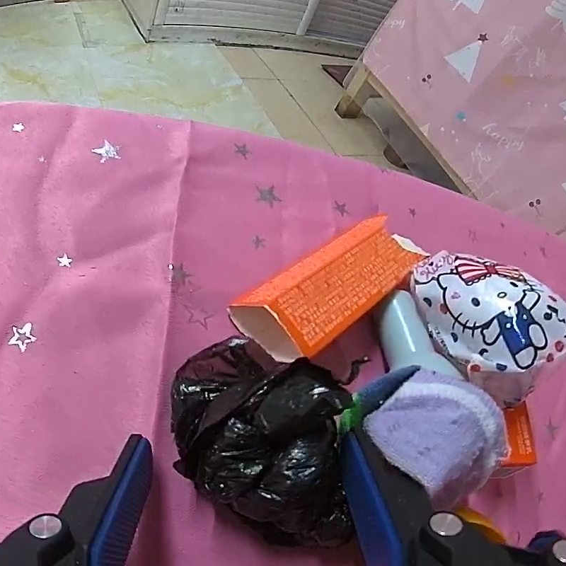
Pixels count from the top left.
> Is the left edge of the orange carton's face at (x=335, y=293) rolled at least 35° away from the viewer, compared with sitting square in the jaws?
no
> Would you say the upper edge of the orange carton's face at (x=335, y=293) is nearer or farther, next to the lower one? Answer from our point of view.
farther
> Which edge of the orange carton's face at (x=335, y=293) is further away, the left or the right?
right
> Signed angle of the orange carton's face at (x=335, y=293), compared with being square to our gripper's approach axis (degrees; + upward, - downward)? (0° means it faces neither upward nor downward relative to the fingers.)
40
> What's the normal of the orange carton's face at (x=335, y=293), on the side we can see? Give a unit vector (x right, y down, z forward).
[0.37, -0.50, -0.78]
